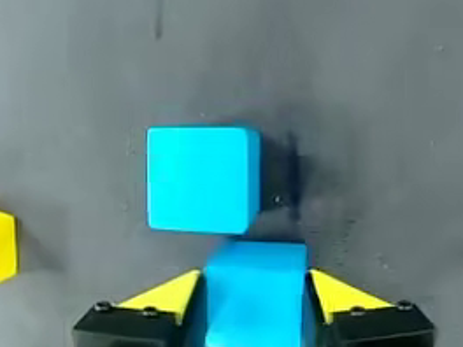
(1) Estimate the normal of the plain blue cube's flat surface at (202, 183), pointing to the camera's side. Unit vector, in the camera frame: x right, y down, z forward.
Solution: x=-0.18, y=0.10, z=-0.98
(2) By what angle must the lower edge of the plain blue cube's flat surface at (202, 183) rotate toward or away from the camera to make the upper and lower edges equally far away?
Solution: turn it 7° toward the camera
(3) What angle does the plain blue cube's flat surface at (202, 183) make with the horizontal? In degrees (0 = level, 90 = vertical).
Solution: 1°
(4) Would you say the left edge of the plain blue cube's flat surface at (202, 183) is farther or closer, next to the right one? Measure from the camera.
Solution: farther
